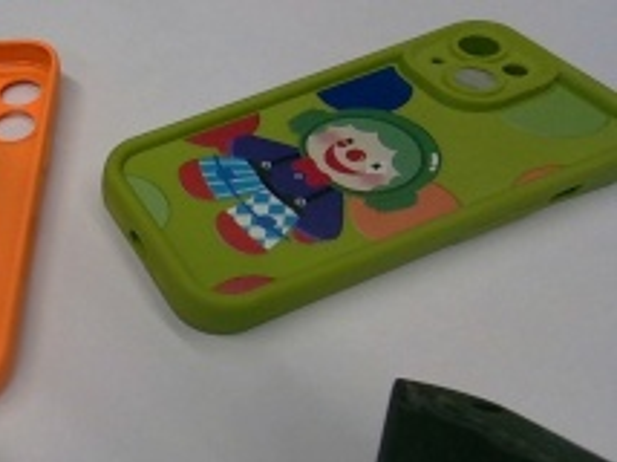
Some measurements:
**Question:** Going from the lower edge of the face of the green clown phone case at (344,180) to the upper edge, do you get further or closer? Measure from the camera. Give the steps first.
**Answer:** Normal (right, down, forward): [0.21, -0.66, -0.72]
Result: further

